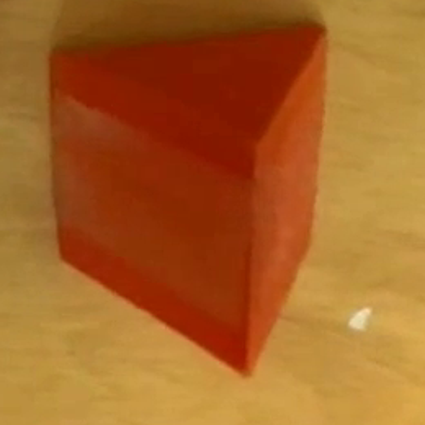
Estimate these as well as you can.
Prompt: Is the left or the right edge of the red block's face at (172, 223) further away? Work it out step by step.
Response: Normal (right, down, forward): (-0.69, 0.38, -0.62)
Result: The left edge

